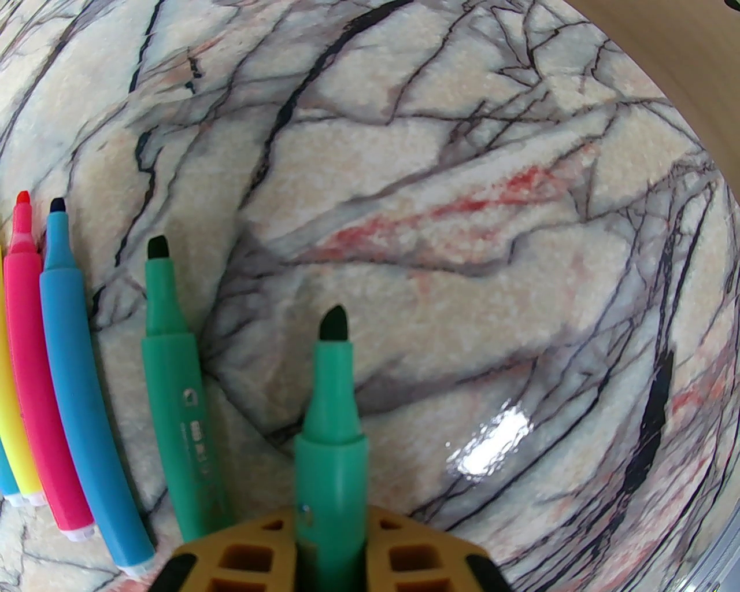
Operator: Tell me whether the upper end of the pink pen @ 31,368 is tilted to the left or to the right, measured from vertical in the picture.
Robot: Left.
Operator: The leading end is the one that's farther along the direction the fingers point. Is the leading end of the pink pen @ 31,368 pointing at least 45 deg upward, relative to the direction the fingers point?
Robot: Yes.
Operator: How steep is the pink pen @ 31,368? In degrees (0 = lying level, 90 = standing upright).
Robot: 1 deg.
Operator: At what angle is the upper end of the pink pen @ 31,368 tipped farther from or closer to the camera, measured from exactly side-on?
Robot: Farther by 3 deg.
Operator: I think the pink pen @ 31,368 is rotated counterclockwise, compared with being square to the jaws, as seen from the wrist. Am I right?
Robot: Yes.
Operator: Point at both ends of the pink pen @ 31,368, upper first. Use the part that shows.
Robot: 24,192 and 80,536
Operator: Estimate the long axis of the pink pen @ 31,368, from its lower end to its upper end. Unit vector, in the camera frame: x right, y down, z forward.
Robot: [-0.21, -0.97, 0.07]
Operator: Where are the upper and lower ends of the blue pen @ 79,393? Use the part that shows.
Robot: 60,199 and 143,574
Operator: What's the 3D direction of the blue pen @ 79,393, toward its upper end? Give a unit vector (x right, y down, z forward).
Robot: [-0.23, -0.97, 0.07]
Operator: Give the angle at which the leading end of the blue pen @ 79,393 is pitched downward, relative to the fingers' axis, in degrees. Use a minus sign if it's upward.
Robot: -58
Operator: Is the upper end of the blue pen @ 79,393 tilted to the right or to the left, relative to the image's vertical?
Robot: Left.
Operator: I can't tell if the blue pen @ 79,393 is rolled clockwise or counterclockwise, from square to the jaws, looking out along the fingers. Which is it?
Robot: CCW.
